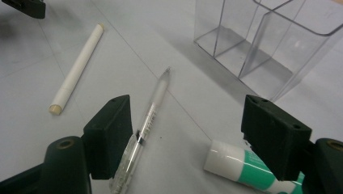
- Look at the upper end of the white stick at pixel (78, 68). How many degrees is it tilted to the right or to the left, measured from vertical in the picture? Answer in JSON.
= {"direction": "right", "degrees": 29}
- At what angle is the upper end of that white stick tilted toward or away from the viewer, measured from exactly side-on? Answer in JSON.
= {"direction": "away", "degrees": 34}
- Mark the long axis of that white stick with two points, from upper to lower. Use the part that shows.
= (102, 25) and (53, 114)
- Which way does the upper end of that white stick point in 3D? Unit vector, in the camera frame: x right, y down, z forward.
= x=0.13, y=-0.84, z=0.53
